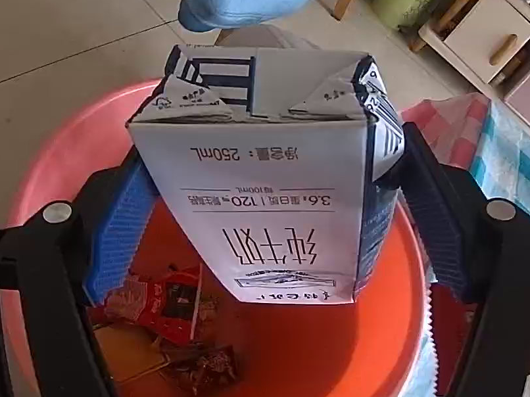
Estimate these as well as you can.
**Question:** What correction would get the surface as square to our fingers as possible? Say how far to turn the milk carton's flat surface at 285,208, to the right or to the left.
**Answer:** Turn it 1 degree right

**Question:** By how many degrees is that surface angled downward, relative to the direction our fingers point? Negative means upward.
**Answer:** 17

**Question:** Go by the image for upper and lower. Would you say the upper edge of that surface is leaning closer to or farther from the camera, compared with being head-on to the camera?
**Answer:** Closer

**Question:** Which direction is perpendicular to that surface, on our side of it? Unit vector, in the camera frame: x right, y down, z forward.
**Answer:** (-0.05, 0.83, -0.56)

